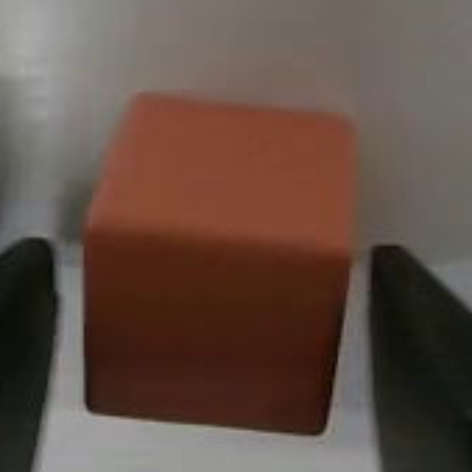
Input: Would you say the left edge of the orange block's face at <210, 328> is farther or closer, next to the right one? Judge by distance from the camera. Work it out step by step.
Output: Normal (right, down, forward): [-0.11, 0.55, -0.83]
Result: farther
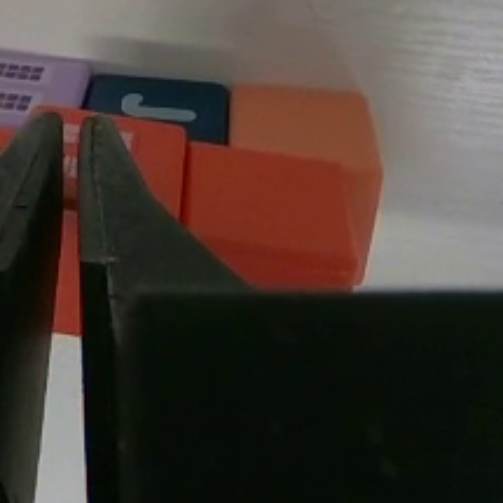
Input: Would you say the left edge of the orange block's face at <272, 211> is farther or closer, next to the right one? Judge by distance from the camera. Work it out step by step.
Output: Normal (right, down, forward): [0.16, -0.74, -0.66]
Result: closer
